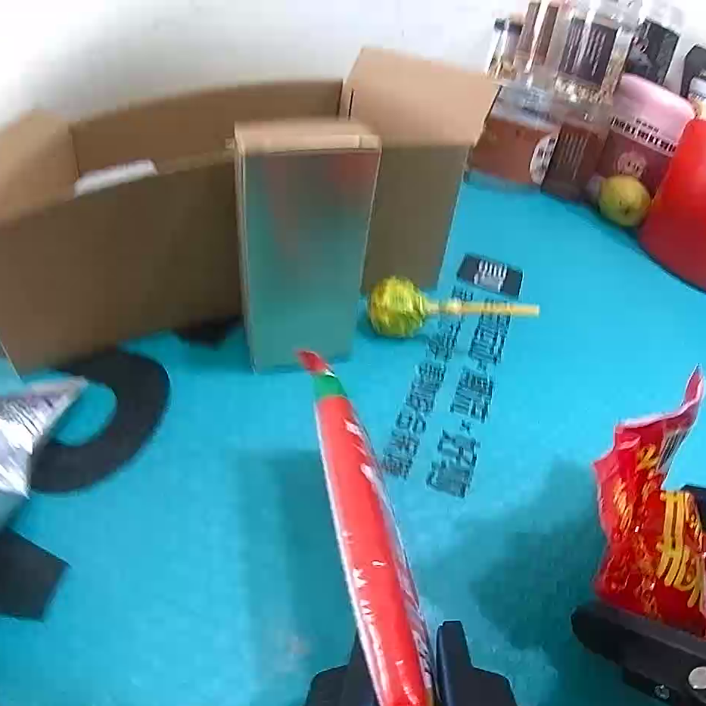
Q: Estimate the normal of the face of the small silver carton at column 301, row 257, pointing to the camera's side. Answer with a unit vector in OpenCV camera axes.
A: (0.27, 0.66, -0.70)
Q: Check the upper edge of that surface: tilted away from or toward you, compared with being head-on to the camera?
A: toward
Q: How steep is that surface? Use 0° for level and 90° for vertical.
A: 88°
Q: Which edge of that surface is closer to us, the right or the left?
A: left
